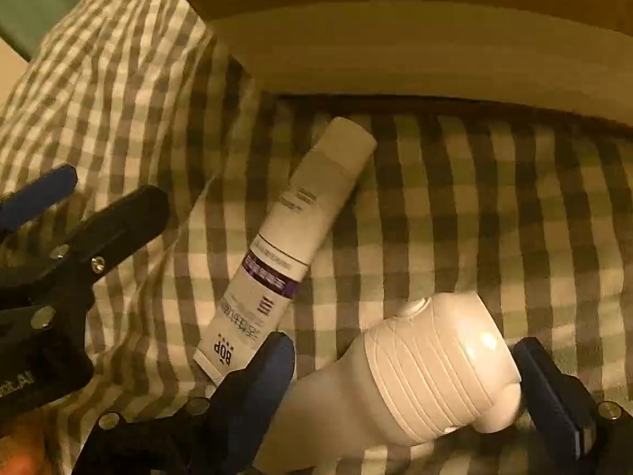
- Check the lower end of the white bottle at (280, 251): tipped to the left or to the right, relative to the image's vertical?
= Left.
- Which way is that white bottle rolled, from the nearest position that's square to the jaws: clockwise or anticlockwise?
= Clockwise.
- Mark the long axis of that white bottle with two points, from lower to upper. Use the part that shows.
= (211, 380) and (362, 128)
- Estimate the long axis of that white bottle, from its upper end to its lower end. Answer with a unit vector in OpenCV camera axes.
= (-0.54, 0.84, 0.05)
